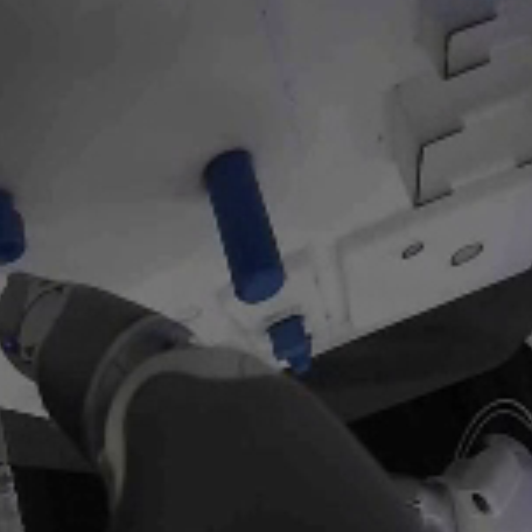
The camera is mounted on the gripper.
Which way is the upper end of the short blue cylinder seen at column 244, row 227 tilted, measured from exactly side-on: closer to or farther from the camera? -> Farther.
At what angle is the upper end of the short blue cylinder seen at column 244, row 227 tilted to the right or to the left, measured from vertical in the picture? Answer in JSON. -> {"direction": "left", "degrees": 17}
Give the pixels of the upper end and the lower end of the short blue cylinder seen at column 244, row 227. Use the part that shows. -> column 221, row 154 and column 265, row 300
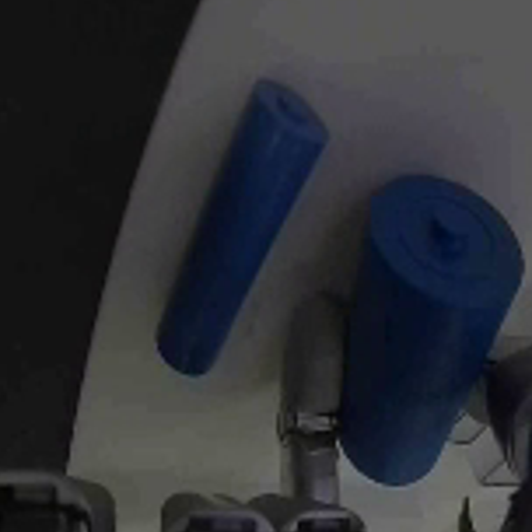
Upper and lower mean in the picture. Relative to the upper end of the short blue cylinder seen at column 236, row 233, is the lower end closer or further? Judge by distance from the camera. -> Further.
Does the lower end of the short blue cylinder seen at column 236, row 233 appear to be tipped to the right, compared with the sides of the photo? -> No.
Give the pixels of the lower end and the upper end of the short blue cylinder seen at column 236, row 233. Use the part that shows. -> column 180, row 370 and column 299, row 99
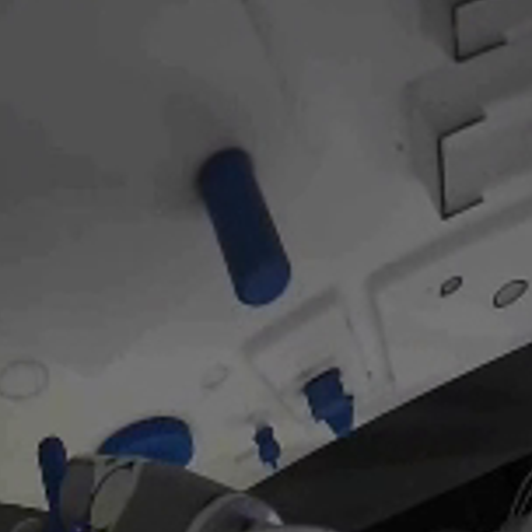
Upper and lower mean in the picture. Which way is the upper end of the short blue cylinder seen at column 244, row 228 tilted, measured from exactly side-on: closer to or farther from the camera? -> Farther.
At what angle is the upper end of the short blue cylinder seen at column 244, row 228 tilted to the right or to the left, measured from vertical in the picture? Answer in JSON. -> {"direction": "left", "degrees": 20}
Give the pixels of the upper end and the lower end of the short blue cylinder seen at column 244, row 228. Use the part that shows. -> column 216, row 155 and column 269, row 302
